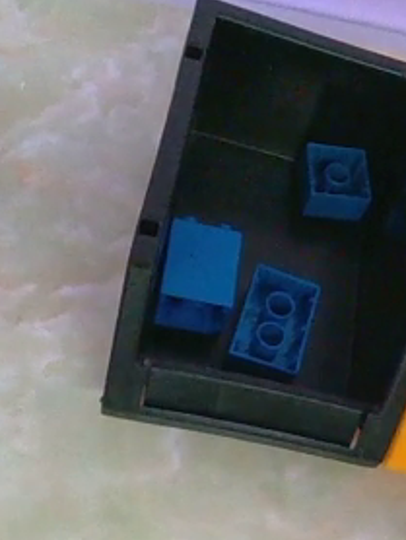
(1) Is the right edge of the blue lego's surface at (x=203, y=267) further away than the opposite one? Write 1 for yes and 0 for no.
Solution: 1
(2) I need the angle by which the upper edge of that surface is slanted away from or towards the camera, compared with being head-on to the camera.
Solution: Away by 30 deg
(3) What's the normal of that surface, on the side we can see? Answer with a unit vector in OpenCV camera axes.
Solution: [0.18, -0.49, -0.85]
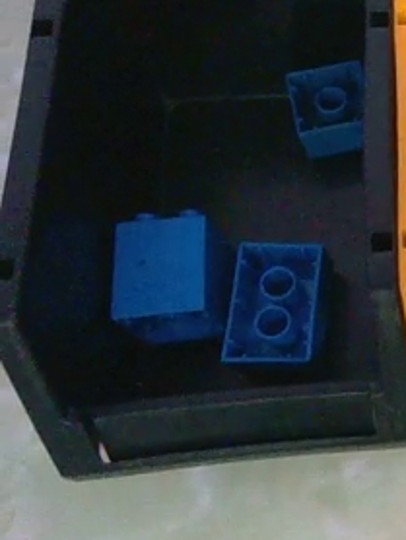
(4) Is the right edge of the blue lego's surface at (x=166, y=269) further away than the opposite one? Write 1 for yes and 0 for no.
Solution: 0
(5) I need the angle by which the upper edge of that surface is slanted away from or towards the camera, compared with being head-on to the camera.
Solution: Away by 24 deg
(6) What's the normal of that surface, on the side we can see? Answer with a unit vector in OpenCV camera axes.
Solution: [-0.33, -0.38, -0.87]
